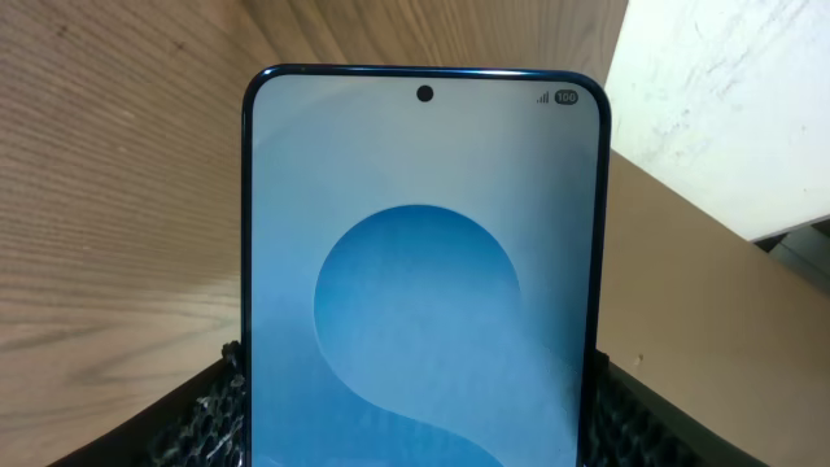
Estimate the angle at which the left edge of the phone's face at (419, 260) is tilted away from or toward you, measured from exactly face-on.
Toward by 1 deg.
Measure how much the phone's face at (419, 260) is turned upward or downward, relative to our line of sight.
Down by 7 deg.
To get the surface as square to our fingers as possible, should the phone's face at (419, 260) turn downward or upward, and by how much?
Turn it down by 22 deg.
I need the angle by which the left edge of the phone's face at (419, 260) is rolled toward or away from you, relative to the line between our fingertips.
Toward by 1 deg.
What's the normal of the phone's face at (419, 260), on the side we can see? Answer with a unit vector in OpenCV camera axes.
x=0.01, y=0.06, z=-1.00
